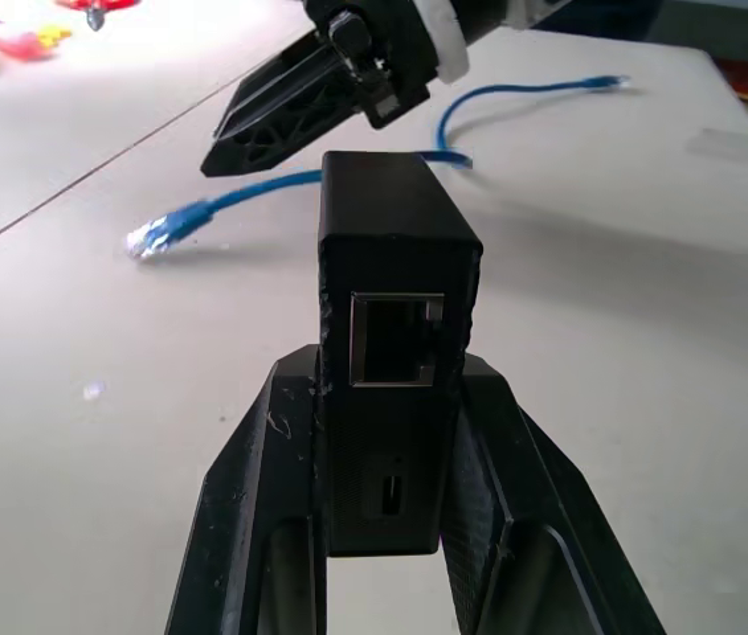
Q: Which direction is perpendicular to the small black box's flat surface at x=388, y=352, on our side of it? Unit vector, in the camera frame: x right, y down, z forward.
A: x=0.11, y=0.28, z=-0.95
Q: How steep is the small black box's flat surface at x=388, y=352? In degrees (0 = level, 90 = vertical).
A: 63°
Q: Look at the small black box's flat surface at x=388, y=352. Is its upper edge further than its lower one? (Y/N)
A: N
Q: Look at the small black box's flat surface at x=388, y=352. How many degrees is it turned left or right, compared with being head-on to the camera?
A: 9° right
